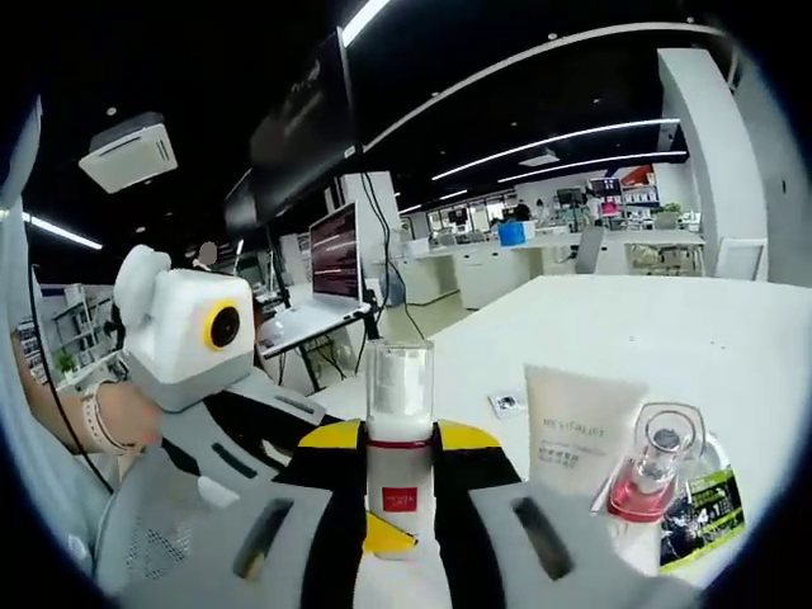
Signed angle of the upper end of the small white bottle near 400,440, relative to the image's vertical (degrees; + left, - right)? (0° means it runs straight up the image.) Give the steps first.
Ends: upper 400,340; lower 401,537
Result: 0
